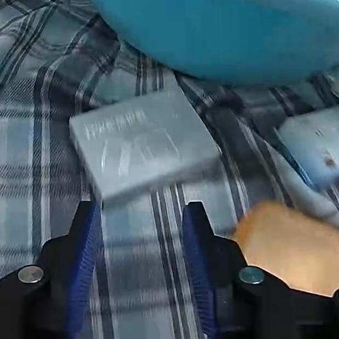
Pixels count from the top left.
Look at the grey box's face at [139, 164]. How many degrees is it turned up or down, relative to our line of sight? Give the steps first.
Normal (right, down, forward): x=0.22, y=-0.23, z=-0.95
Result: 14 deg up.
